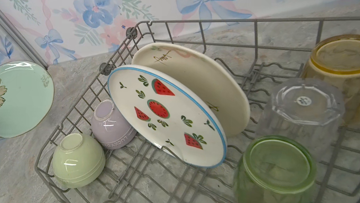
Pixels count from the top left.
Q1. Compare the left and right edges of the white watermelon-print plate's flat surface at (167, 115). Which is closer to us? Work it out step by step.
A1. Normal (right, down, forward): [-0.50, 0.70, -0.51]
Result: Right.

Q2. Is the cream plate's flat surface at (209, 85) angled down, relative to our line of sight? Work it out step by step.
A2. Normal (right, down, forward): [-0.60, 0.64, -0.49]
Result: Yes.

